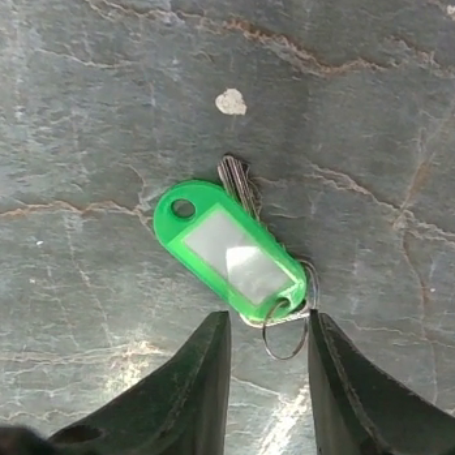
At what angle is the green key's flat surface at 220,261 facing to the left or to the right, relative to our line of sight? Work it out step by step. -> Normal (right, down, forward): [0.00, 0.46, -0.89]
Result: 1 degree to the left
